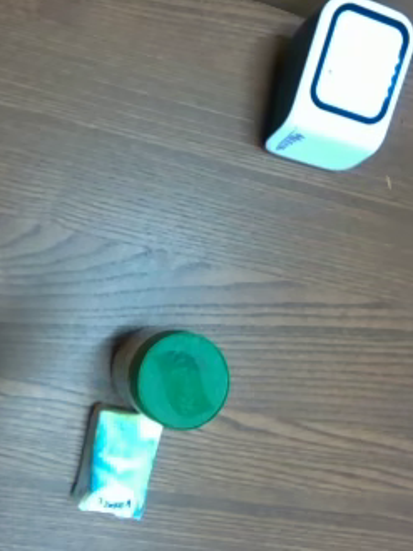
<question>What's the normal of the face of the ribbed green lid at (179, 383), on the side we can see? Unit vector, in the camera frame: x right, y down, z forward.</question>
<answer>x=0.35, y=-0.10, z=-0.93</answer>
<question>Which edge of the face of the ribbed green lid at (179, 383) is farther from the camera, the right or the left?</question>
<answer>the right edge</answer>
